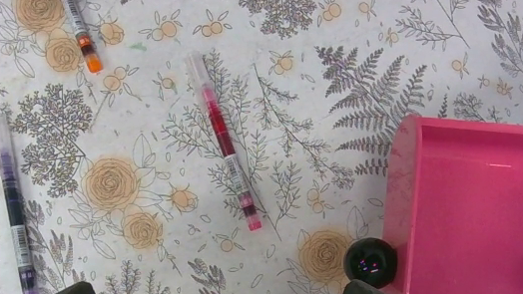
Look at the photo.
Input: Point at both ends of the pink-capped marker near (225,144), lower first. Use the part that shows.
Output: (256,229) and (191,53)
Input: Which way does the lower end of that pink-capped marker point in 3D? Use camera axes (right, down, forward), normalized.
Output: [0.35, 0.91, -0.21]
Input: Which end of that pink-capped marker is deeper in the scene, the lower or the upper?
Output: The upper end
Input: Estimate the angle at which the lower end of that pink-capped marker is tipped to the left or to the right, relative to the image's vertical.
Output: To the right by 20 degrees
